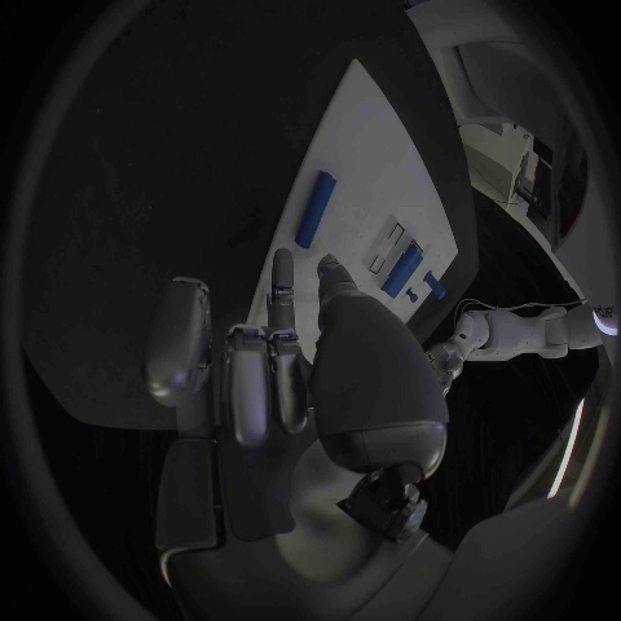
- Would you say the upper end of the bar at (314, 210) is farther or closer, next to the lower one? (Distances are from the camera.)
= closer
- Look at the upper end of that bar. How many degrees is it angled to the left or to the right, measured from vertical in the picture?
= right by 21 degrees
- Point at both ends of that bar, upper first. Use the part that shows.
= (329, 173) and (300, 246)
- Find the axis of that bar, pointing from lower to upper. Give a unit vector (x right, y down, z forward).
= [0.42, -0.70, -0.57]
